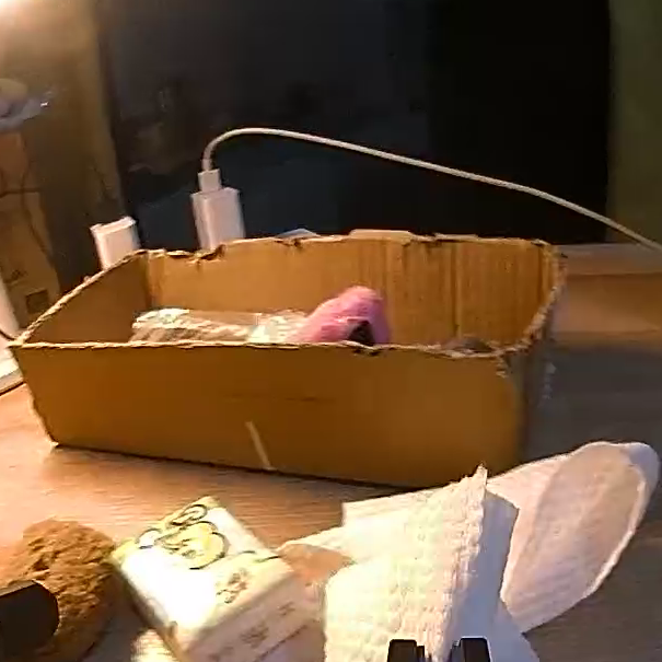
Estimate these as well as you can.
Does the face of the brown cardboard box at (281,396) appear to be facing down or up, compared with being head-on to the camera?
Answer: Down
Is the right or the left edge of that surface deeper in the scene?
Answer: Left
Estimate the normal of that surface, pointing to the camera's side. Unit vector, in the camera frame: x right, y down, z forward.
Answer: [-0.36, 0.55, -0.75]
